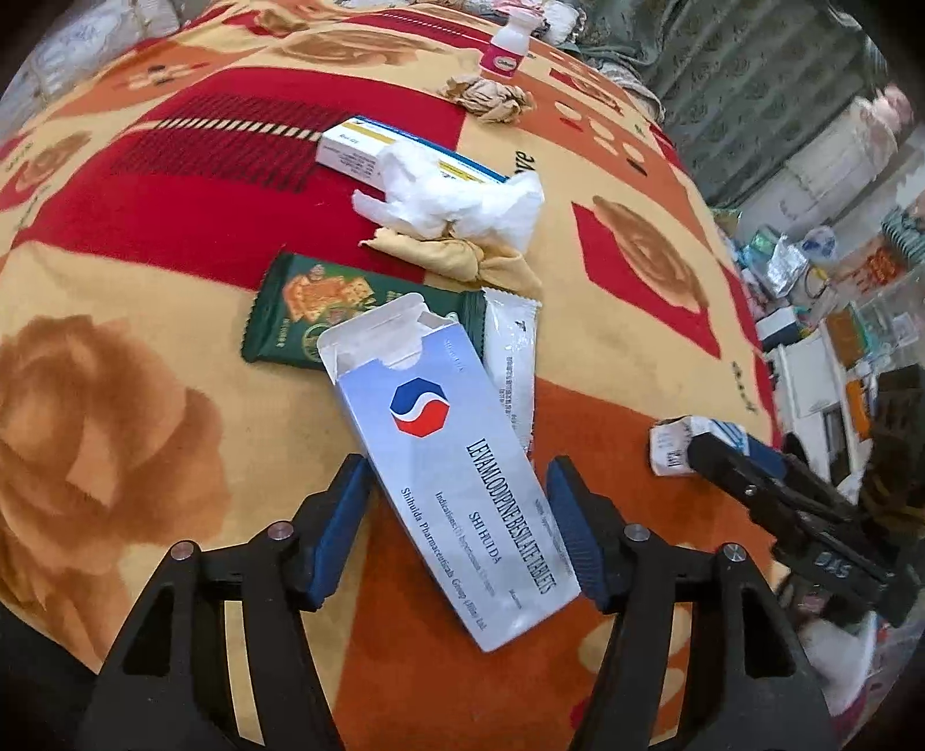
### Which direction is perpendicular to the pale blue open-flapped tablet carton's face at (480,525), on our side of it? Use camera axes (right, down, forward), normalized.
[0.24, -0.19, -0.95]

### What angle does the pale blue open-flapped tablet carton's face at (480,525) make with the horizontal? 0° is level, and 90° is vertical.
14 deg

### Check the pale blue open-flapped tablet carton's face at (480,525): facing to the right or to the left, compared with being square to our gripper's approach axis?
right

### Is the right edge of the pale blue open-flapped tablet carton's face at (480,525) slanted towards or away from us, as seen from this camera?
away

